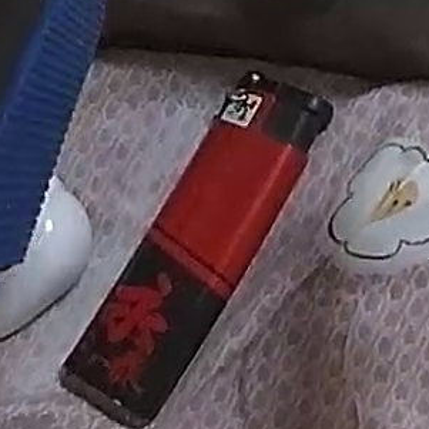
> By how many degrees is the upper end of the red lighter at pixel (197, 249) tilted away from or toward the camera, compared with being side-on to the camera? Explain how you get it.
Ends: upper (294, 84); lower (96, 408)
Axis, lower to upper (right, down, forward): (0.49, -0.86, 0.10)
Result: 4 degrees away
